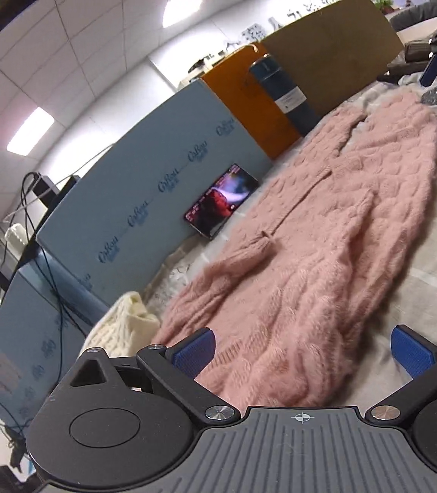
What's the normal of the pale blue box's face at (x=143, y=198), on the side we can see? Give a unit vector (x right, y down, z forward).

(0.34, 0.01, -0.94)

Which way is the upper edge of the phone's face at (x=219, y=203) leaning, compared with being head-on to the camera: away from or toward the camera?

away from the camera

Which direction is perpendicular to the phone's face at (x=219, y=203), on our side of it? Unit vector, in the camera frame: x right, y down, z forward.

(0.04, -0.25, -0.97)

